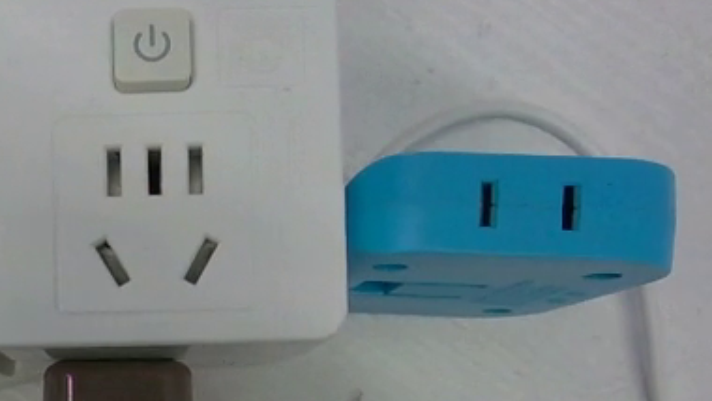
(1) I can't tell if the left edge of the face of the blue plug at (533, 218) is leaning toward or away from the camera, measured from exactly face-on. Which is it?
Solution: toward
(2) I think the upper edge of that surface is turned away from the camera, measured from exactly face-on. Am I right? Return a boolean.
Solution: true
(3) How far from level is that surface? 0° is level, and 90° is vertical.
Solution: 7°
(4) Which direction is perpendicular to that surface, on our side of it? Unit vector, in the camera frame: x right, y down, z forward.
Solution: (0.29, -0.16, -0.94)
